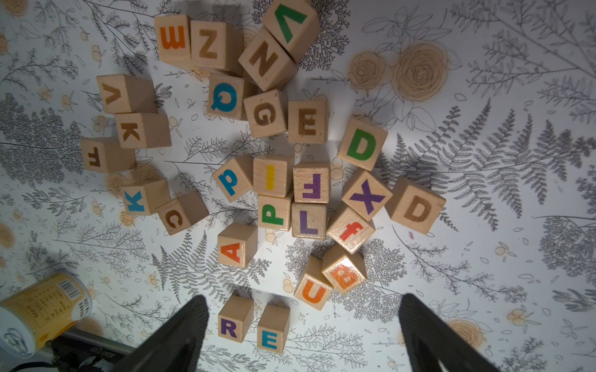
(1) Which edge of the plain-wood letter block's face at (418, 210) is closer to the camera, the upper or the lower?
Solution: The upper edge
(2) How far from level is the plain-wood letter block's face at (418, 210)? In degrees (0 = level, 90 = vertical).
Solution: 0 degrees
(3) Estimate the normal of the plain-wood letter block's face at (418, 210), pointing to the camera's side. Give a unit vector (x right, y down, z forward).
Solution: [-0.20, 0.24, -0.95]
